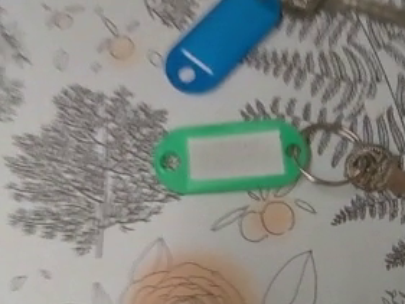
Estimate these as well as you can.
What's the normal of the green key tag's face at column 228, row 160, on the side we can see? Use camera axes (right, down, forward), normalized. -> (-0.09, -0.21, -0.97)
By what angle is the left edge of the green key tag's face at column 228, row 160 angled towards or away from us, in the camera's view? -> 3° away from us
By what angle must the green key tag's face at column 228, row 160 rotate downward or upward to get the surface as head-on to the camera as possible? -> Turn it 11° downward
